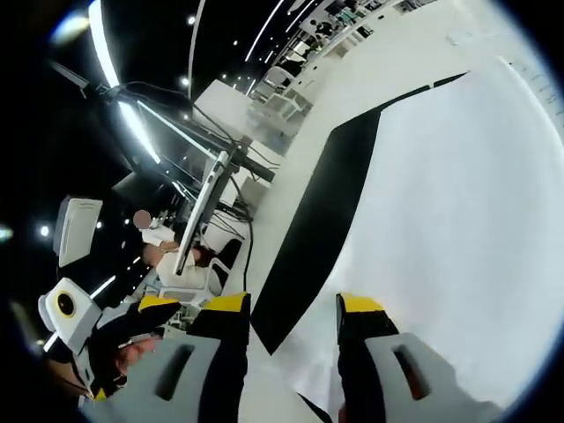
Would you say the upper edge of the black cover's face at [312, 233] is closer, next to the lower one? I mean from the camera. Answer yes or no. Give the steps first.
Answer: Normal (right, down, forward): (-0.81, -0.46, -0.36)
Result: no
